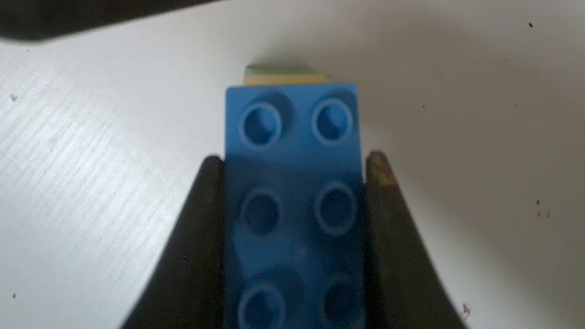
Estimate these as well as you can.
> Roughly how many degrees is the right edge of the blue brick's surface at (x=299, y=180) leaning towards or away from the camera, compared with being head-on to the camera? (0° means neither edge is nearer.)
Away by 3°.
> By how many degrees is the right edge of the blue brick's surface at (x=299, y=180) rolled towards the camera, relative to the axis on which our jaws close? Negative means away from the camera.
-2
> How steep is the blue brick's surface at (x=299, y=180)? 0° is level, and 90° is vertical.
7°.
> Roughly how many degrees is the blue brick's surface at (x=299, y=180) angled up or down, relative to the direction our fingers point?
Up by 42°.
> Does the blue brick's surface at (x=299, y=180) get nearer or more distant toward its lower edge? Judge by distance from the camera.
More distant.
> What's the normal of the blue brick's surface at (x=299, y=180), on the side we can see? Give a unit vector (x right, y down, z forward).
x=0.04, y=0.18, z=-0.98
